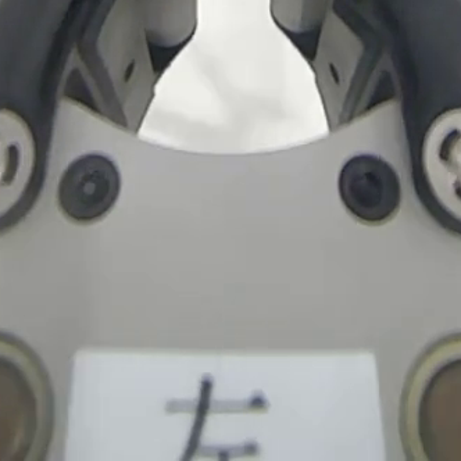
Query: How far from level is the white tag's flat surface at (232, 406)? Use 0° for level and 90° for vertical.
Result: 55°
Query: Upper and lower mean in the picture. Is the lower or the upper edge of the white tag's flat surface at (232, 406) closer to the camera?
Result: Lower
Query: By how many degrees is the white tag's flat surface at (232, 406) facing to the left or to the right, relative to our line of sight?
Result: 0°
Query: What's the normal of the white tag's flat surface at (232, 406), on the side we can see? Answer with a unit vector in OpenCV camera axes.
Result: [0.00, -0.36, -0.93]
